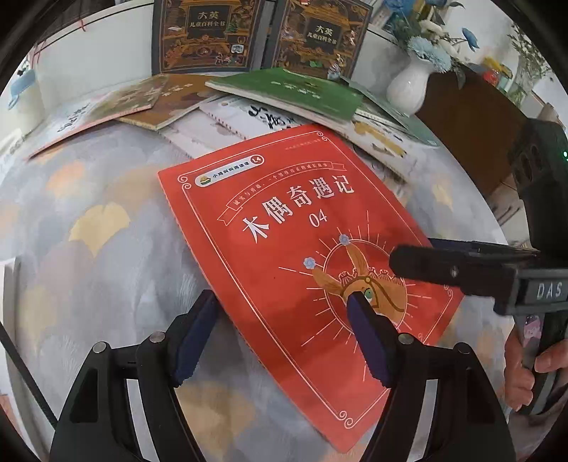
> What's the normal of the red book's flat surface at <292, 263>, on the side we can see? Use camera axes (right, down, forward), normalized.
(0.22, -0.48, -0.85)
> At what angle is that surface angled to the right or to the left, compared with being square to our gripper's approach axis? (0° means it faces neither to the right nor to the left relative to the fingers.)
to the right by 15°
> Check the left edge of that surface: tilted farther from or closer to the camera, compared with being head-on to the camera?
closer to the camera
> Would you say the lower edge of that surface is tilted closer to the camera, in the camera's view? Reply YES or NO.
YES
